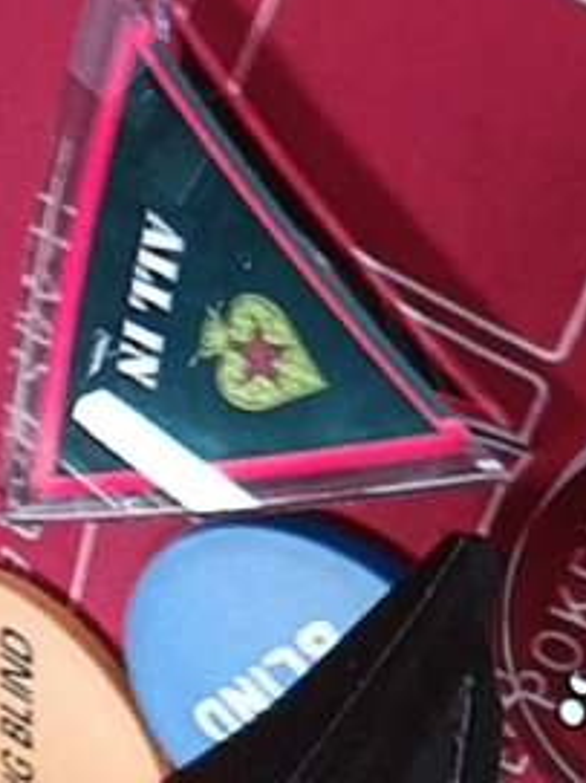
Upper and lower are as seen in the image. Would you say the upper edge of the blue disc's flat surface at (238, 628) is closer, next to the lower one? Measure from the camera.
Yes.
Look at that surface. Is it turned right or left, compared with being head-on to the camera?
Left.
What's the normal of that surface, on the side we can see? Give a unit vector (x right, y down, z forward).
(-0.45, 0.23, -0.86)
